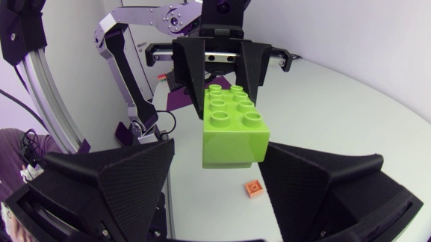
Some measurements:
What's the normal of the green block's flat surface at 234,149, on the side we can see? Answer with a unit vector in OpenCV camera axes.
[0.03, 0.47, -0.88]
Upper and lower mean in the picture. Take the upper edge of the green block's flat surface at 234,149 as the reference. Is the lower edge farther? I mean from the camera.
Yes
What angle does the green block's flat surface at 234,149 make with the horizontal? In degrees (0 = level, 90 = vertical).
84°
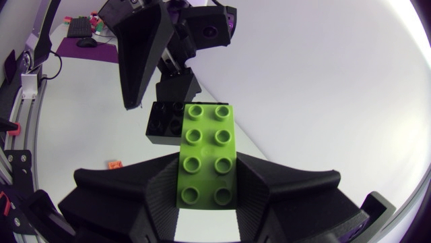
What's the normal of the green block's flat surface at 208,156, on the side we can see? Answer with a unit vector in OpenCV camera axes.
[0.01, -0.42, -0.91]
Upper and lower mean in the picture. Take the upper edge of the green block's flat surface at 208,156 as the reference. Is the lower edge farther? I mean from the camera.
No
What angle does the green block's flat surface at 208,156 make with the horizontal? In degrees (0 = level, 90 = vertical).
45°
